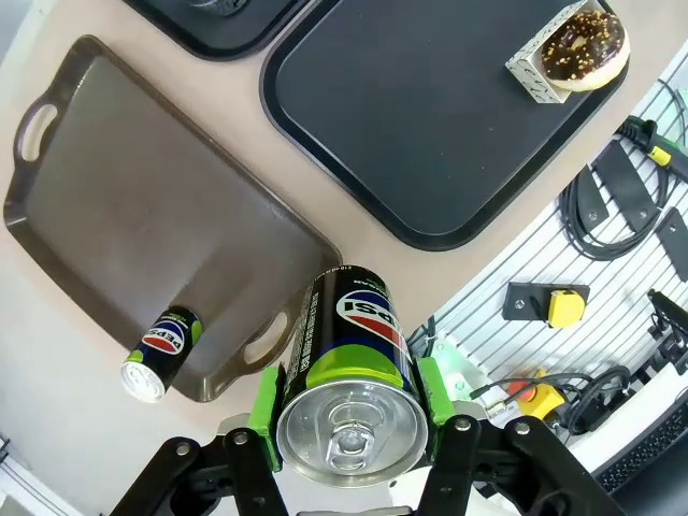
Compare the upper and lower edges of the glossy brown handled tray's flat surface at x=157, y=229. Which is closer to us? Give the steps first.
Normal (right, down, forward): (-0.04, 0.37, -0.93)
Result: Upper.

